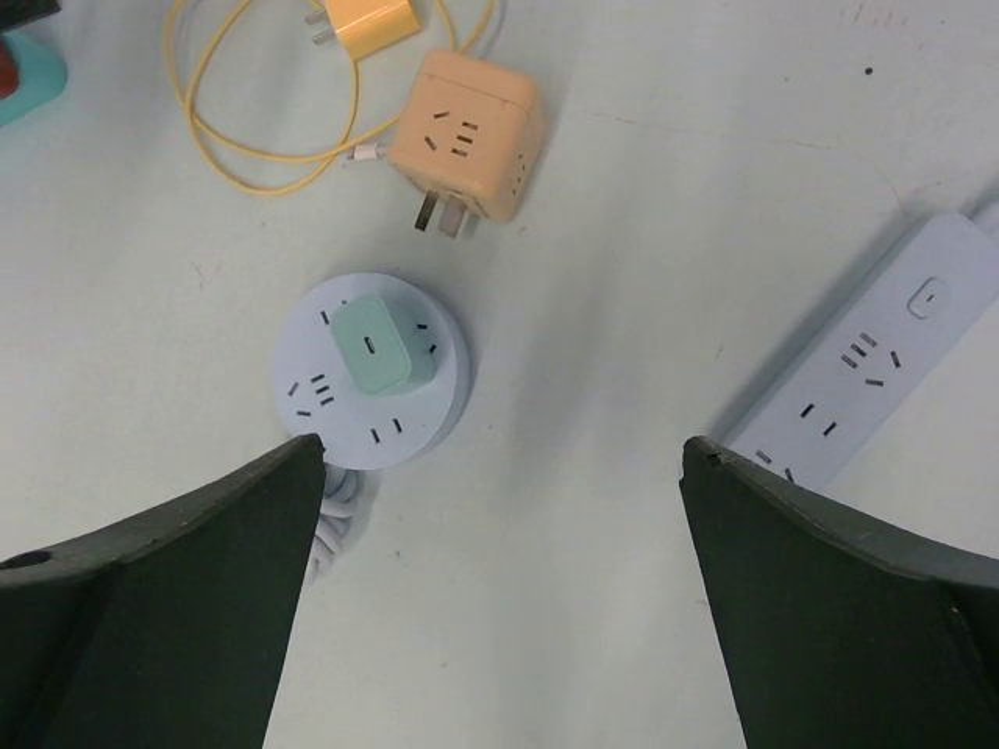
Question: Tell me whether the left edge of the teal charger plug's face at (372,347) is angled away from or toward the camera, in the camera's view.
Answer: away

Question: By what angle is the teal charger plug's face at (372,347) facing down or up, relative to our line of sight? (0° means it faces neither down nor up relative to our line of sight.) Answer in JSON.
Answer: {"direction": "up", "degrees": 5}

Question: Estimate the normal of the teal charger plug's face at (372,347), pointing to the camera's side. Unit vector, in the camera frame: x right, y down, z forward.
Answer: (-0.15, -0.04, -0.99)

